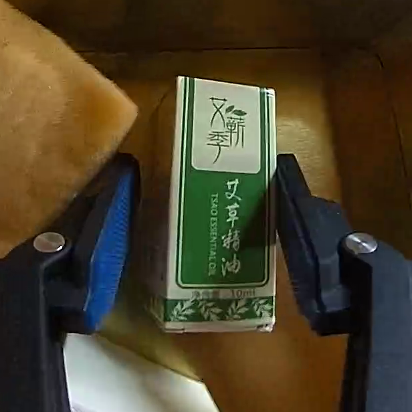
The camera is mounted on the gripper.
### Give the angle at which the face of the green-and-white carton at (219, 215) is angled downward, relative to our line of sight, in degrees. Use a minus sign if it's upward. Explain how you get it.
Normal (right, down, forward): (0.24, 0.00, -0.97)
Result: 1

